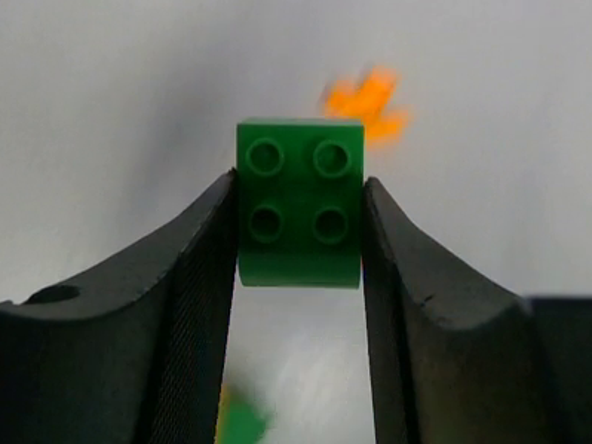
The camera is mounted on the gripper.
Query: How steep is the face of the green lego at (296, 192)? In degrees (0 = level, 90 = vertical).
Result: 27 deg
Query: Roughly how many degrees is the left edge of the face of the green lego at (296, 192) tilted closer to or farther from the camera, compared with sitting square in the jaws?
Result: farther by 3 deg
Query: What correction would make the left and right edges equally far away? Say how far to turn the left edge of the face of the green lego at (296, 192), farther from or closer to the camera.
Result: turn it closer to the camera by 6 deg
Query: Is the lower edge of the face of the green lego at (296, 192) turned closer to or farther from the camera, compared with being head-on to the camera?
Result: farther
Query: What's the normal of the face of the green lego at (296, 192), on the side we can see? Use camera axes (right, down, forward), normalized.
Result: x=-0.10, y=0.20, z=-0.97
